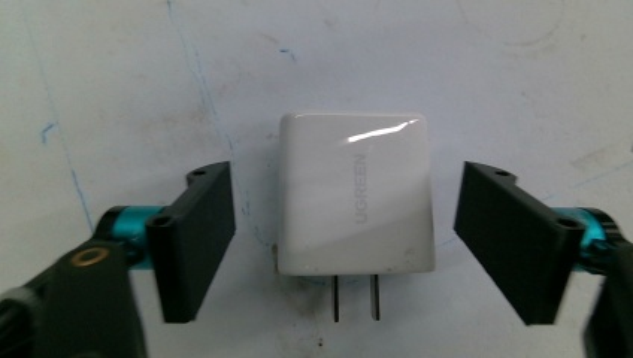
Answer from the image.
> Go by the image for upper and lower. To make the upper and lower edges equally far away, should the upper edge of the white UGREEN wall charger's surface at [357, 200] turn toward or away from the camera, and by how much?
Turn it toward the camera by 4 degrees
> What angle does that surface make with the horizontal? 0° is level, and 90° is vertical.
2 degrees
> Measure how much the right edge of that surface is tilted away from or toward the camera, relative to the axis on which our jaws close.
Away by 3 degrees
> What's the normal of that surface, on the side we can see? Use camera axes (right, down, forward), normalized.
(0.05, -0.13, -0.99)
